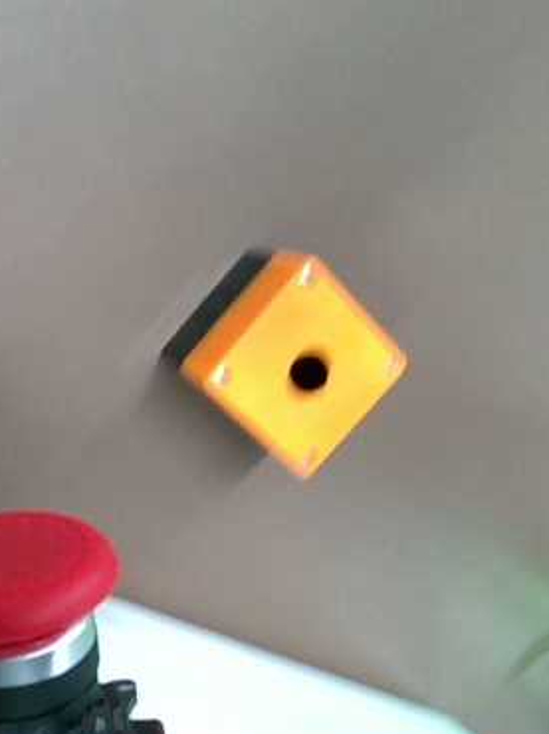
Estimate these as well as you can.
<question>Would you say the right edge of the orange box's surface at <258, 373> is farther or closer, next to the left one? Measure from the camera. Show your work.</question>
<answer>Normal (right, down, forward): (0.46, 0.19, -0.87)
Result: farther</answer>
